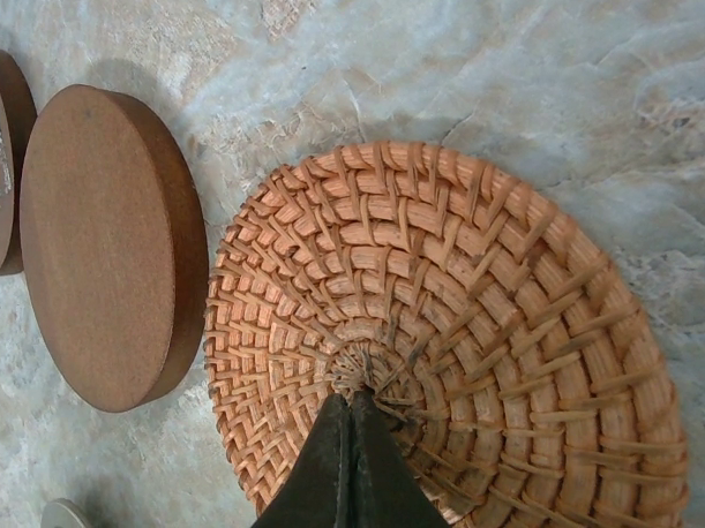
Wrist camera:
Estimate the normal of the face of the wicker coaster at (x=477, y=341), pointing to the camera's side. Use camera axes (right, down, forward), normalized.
[-0.57, 0.11, -0.81]
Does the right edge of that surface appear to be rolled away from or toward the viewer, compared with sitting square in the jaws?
Toward
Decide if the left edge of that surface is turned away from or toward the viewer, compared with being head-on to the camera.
Away
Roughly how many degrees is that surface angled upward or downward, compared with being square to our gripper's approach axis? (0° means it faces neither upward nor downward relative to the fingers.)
20° up
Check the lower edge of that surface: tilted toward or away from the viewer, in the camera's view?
Away
